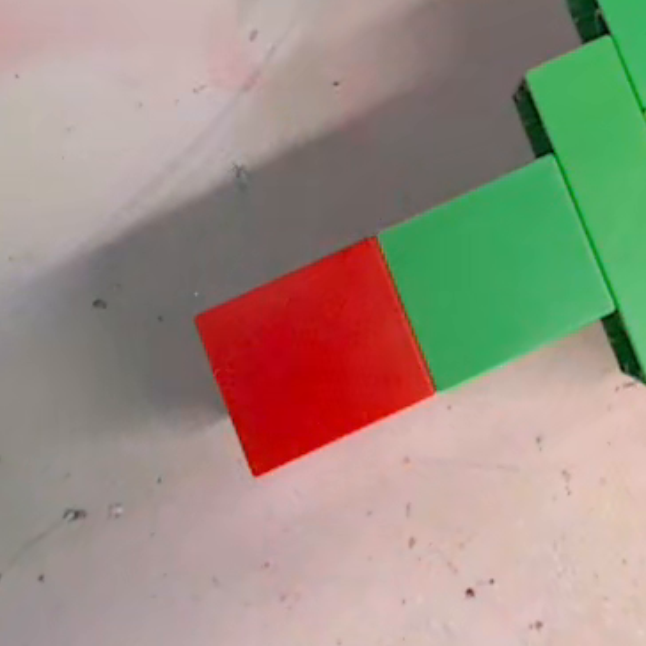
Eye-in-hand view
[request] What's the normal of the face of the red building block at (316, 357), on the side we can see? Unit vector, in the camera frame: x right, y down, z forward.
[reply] [-0.07, -0.02, -1.00]
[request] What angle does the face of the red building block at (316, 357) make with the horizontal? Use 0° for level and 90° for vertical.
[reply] 19 degrees.
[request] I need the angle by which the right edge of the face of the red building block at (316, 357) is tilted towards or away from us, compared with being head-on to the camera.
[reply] 4 degrees towards us.
